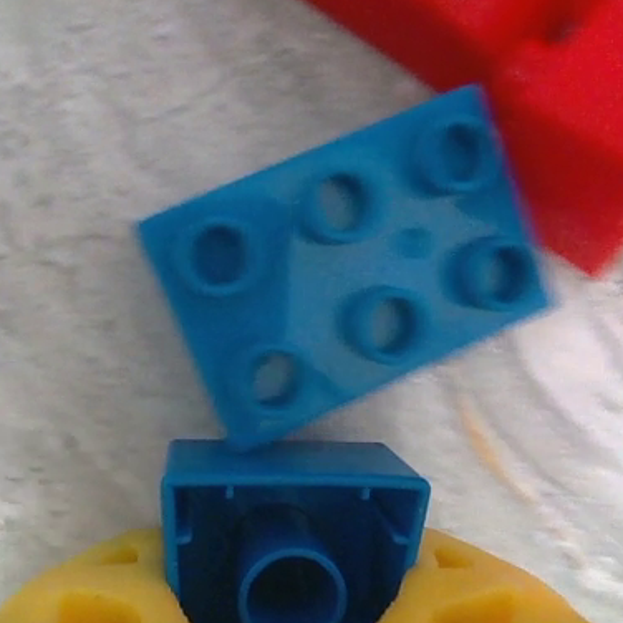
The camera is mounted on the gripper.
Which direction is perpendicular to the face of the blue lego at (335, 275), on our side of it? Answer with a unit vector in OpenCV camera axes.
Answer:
x=0.23, y=0.03, z=-0.97
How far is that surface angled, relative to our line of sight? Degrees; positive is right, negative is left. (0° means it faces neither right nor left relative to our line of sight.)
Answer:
15
